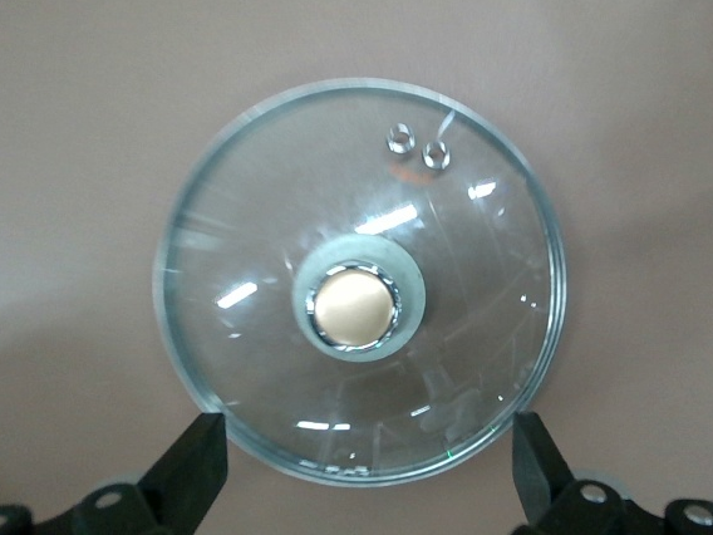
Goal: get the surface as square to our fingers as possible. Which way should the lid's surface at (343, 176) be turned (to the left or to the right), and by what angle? Turn it left by 1 deg.
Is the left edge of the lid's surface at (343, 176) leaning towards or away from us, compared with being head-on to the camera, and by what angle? Away by 6 deg.
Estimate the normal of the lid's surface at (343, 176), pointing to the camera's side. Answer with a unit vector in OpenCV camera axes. [-0.08, 0.13, -0.99]
